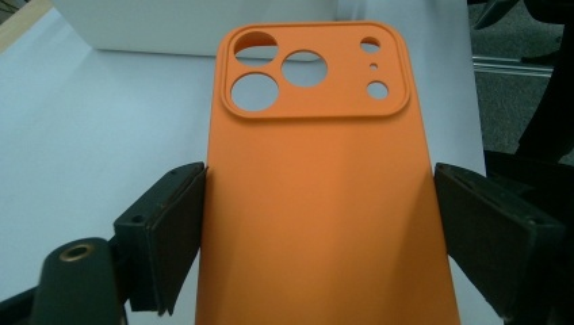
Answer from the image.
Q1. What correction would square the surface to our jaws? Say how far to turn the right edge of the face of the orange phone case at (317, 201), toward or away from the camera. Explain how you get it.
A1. Normal (right, down, forward): (-0.02, -0.35, -0.94)
Line between the fingertips: (1.00, 0.00, 0.00)
Result: Turn it away from the camera by 1°

